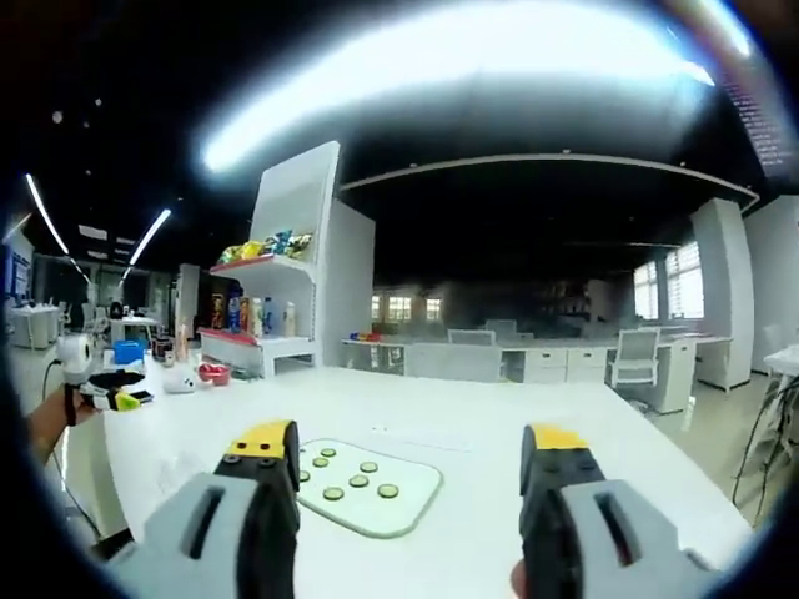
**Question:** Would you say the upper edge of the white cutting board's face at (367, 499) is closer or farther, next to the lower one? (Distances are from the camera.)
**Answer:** farther

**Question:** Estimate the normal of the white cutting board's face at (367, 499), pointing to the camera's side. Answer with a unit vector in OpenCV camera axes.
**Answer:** x=0.02, y=-1.00, z=0.06

